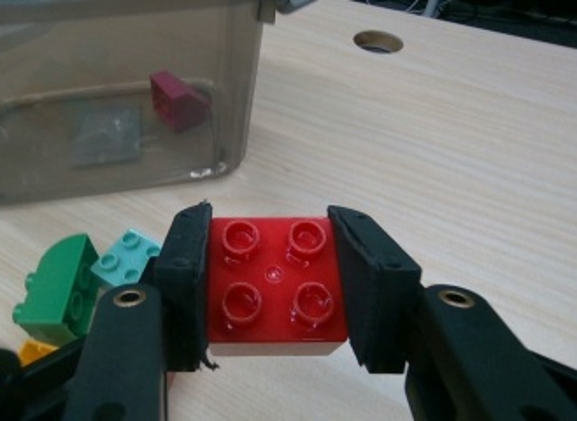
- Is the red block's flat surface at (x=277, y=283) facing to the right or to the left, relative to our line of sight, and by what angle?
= To the right by 5 deg.
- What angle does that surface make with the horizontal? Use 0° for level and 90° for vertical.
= 13 deg.
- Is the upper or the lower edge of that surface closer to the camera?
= The lower edge.
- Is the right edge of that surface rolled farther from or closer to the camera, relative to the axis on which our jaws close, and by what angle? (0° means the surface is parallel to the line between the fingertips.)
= Closer to the camera by 1 deg.
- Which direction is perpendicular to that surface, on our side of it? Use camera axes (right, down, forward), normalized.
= (0.11, -0.45, -0.88)
